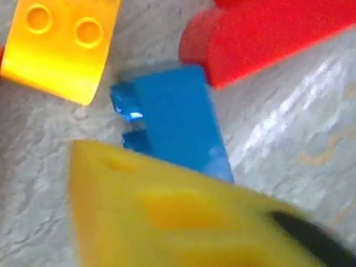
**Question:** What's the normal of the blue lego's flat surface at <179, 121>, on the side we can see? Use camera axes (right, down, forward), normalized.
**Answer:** x=0.24, y=0.18, z=-0.95

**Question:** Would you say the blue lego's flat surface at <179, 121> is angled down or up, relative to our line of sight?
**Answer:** Down.

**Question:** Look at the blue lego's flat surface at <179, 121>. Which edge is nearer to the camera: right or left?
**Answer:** The left edge.

